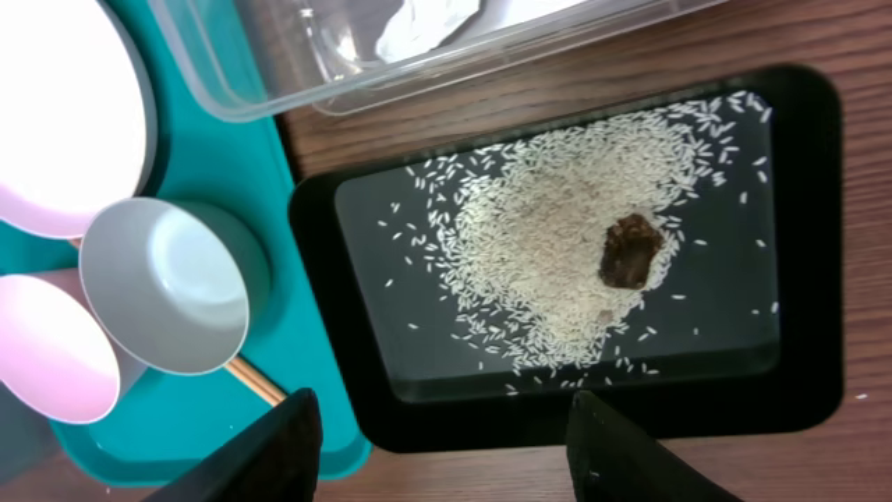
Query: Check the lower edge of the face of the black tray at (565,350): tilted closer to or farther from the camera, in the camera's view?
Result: Farther.
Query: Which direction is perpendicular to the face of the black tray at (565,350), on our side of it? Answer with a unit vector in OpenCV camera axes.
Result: x=-0.19, y=0.32, z=-0.93
